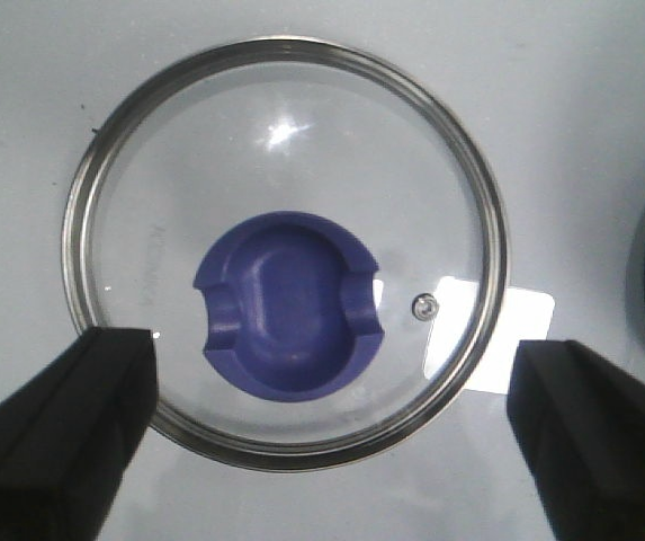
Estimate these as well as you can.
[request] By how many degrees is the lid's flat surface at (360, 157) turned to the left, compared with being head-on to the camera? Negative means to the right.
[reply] -6
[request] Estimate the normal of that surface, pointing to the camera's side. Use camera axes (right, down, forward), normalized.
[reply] (0.03, 0.26, -0.97)
